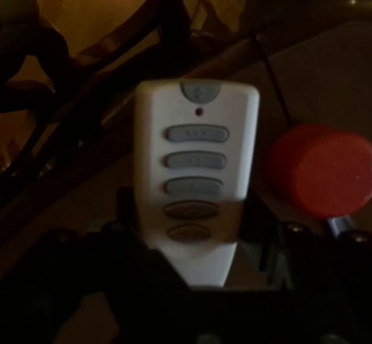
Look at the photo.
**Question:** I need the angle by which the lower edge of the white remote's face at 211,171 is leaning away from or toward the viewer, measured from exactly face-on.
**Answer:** 17 degrees away from the viewer

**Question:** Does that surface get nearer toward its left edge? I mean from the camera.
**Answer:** yes

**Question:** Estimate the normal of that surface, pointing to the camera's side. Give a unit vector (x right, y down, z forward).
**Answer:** (0.21, 0.28, -0.94)

